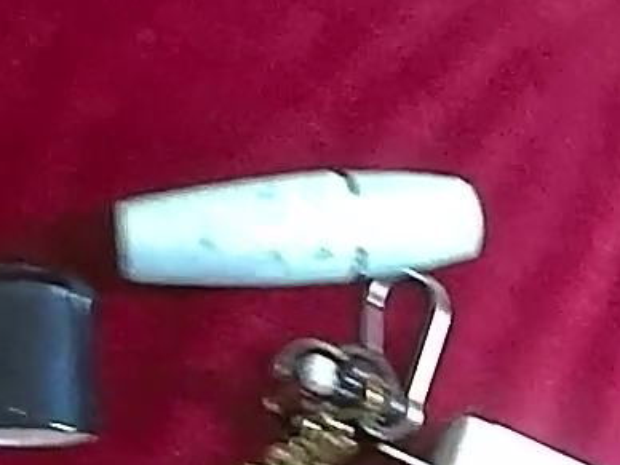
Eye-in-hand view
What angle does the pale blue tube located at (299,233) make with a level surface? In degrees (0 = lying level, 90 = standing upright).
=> 2°
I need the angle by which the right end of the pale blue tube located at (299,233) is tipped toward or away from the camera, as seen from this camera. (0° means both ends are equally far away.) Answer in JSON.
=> {"direction": "away", "degrees": 10}
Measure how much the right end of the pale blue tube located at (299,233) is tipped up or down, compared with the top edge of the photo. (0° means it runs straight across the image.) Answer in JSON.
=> {"direction": "up", "degrees": 5}
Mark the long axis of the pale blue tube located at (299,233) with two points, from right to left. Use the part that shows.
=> (485,218) and (114,248)
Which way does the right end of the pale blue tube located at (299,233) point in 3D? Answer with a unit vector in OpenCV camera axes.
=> (0.98, -0.08, 0.18)
